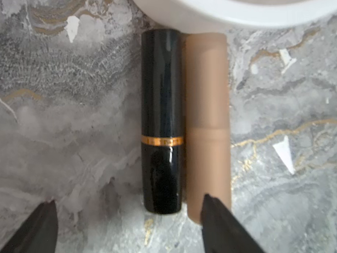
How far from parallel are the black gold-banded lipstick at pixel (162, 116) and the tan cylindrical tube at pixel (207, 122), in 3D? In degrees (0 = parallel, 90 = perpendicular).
1 degree
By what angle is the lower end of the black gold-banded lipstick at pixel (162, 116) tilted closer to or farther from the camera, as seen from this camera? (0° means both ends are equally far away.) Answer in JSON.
{"direction": "farther", "degrees": 6}
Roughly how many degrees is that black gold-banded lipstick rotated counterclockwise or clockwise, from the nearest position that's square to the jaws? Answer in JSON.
{"direction": "none", "degrees": 0}
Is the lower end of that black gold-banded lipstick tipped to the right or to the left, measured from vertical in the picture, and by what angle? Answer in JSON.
{"direction": "right", "degrees": 1}
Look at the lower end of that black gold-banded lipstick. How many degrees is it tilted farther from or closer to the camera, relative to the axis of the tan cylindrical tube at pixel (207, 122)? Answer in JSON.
{"direction": "closer", "degrees": 1}
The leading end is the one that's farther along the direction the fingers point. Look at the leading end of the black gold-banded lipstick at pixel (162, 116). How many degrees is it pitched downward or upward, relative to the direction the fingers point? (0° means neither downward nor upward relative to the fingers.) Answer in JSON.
{"direction": "up", "degrees": 59}
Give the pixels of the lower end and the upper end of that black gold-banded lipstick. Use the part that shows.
(164, 214) and (161, 29)
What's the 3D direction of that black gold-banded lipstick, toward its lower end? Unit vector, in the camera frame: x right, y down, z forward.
x=0.00, y=0.99, z=0.14
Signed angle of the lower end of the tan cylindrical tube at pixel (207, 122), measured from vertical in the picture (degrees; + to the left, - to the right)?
-1
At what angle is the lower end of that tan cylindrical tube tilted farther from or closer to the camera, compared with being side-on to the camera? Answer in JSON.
{"direction": "farther", "degrees": 8}
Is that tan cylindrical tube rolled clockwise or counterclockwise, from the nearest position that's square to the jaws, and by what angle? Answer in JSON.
{"direction": "none", "degrees": 0}
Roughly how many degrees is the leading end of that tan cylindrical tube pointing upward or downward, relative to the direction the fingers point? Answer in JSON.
{"direction": "up", "degrees": 60}
